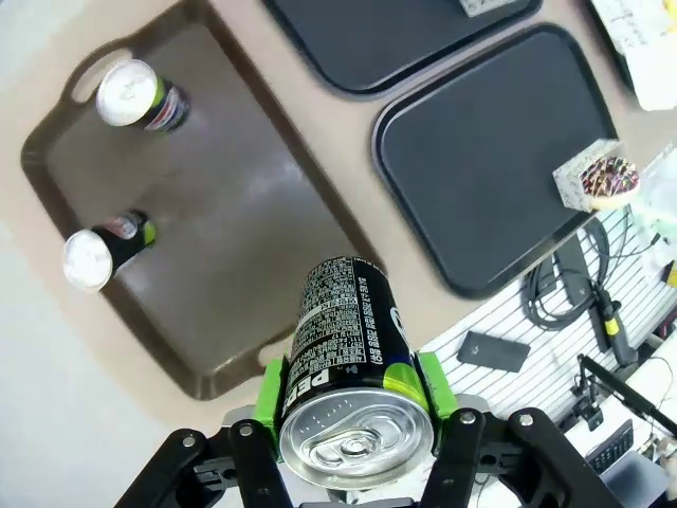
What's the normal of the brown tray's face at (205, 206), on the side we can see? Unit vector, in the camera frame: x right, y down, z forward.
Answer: (0.13, 0.26, -0.96)
